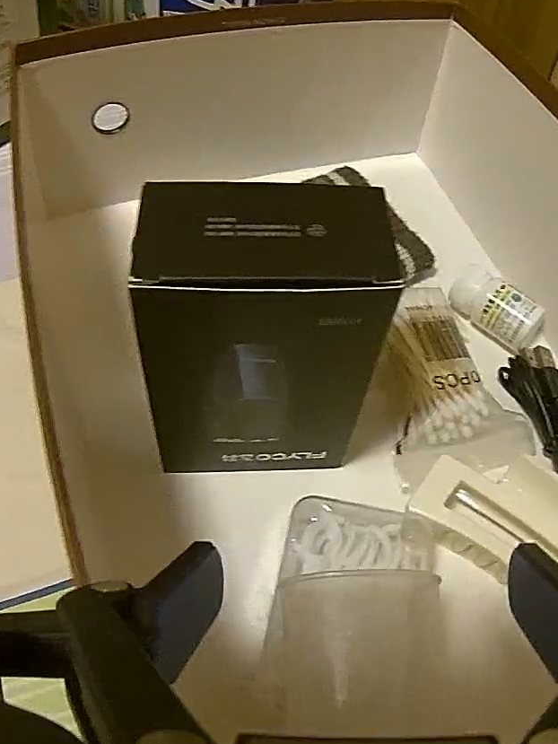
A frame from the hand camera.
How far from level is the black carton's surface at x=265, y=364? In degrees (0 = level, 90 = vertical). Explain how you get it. Normal (right, down, forward): [0.07, 0.84, -0.53]
Up: [0.06, -0.56, -0.83]
Result: 88 deg.
